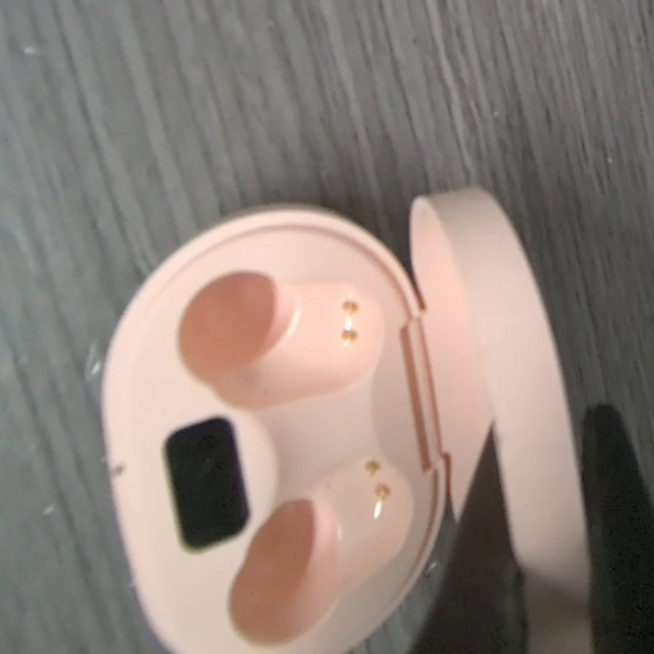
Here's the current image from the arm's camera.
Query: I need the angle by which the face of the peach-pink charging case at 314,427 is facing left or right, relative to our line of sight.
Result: Right by 12 degrees
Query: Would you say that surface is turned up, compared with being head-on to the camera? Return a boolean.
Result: False
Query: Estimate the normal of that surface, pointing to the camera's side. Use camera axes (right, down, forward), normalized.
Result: (0.19, 0.23, -0.95)
